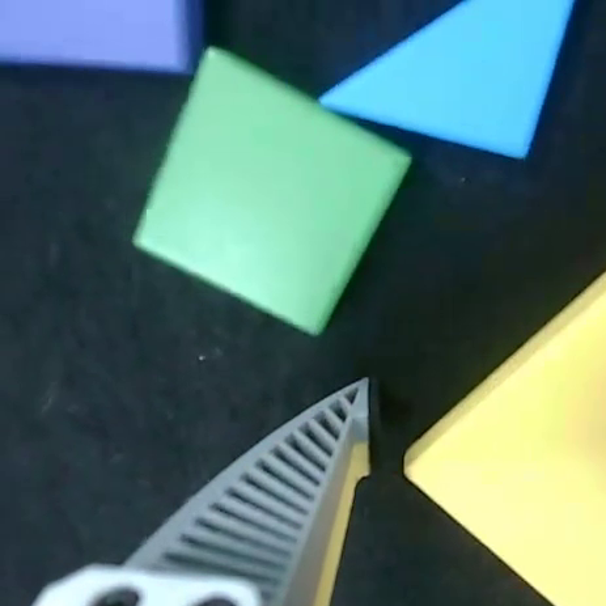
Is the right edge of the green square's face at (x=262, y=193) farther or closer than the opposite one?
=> closer
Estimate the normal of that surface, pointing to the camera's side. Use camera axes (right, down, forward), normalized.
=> (-0.19, 0.30, -0.93)
